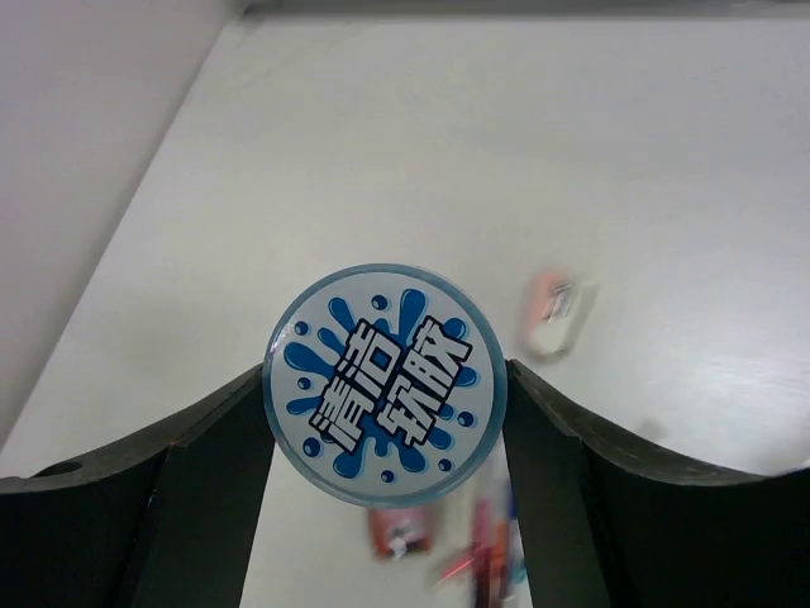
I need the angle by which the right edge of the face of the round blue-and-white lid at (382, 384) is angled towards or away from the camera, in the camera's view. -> 8 degrees towards the camera
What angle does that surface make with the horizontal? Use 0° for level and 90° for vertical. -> 26 degrees
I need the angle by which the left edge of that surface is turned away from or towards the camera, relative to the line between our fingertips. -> 4 degrees away from the camera
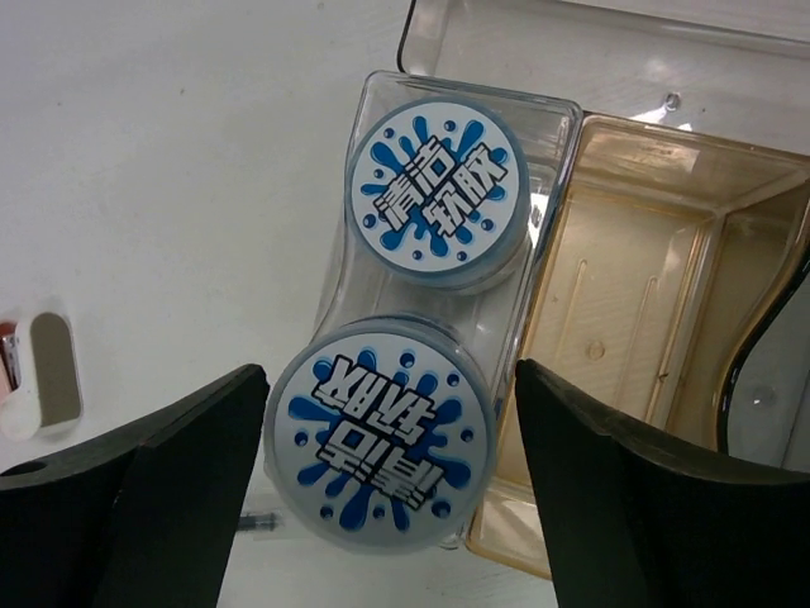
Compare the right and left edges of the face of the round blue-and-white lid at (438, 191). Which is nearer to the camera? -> the right edge
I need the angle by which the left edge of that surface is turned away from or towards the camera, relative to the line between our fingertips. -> 13 degrees away from the camera
